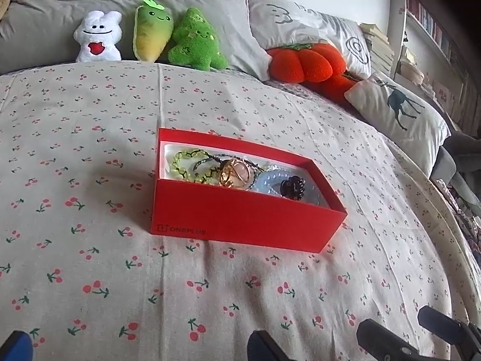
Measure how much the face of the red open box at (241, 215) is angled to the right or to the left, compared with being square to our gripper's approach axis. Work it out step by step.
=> Normal (right, down, forward): [0.21, 0.56, -0.80]
Fingers: [-0.40, 0.04, 0.92]
Result: To the left by 6 deg.
